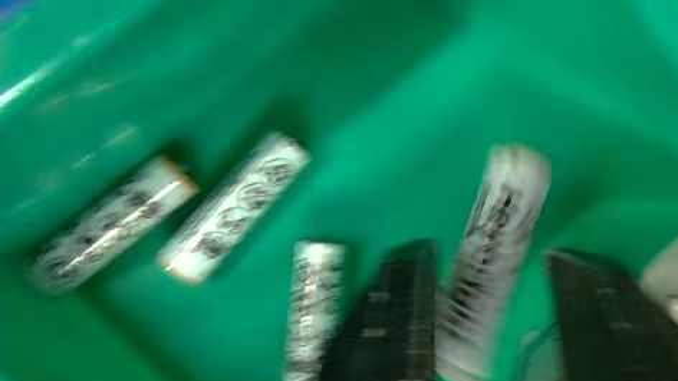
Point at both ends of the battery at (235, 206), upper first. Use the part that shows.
(293, 140) and (175, 276)
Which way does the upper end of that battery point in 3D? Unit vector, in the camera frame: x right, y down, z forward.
(0.65, -0.76, -0.02)
